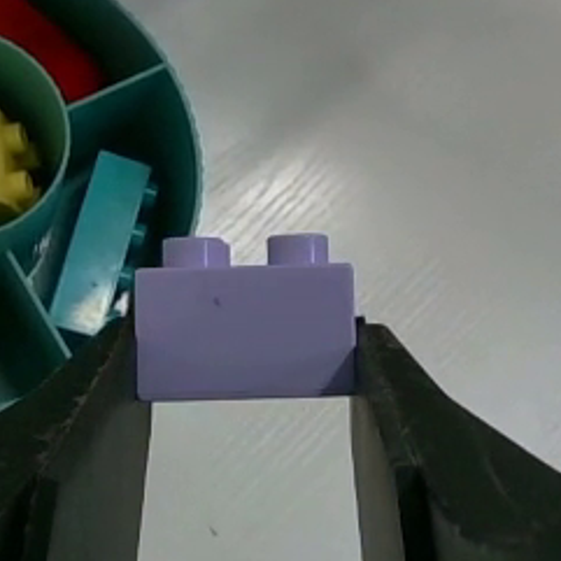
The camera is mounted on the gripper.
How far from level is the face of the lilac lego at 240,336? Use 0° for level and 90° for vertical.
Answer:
24°
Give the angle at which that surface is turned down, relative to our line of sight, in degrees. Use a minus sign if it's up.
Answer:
6
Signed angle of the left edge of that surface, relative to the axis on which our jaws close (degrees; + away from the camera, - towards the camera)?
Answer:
0
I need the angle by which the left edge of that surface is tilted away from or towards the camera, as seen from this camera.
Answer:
Away by 4°
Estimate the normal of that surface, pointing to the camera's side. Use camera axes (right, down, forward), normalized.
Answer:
(-0.02, 0.05, -1.00)
